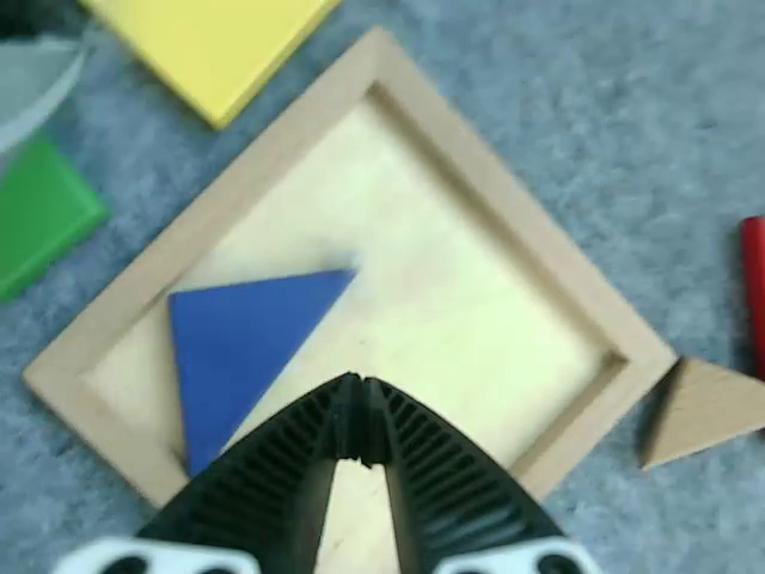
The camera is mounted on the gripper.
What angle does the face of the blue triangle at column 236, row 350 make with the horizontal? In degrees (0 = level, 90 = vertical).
1°
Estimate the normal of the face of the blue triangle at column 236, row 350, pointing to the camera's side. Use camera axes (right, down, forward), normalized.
(0.09, 0.02, -1.00)
